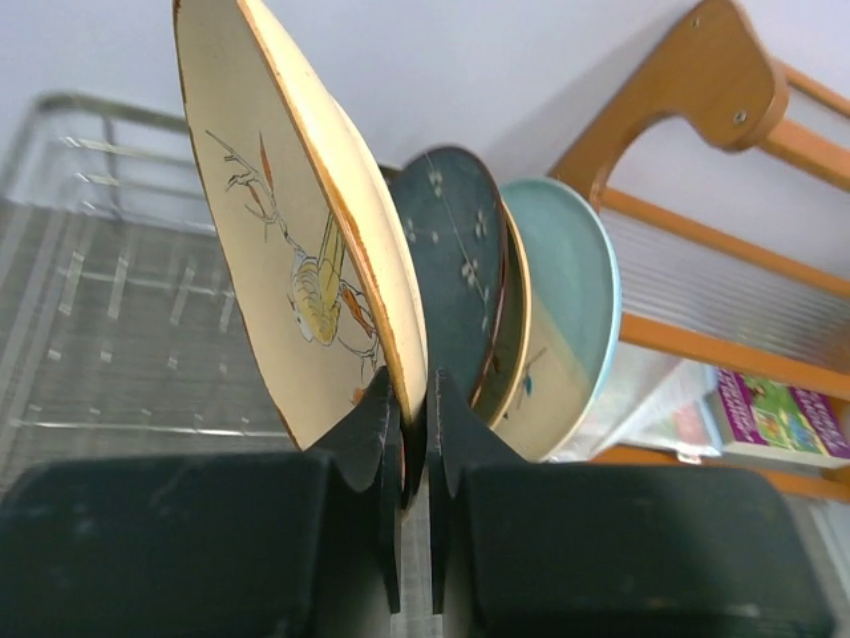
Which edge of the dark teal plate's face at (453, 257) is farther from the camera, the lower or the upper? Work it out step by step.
Normal (right, down, forward): (-0.83, -0.12, -0.55)
Result: The upper edge
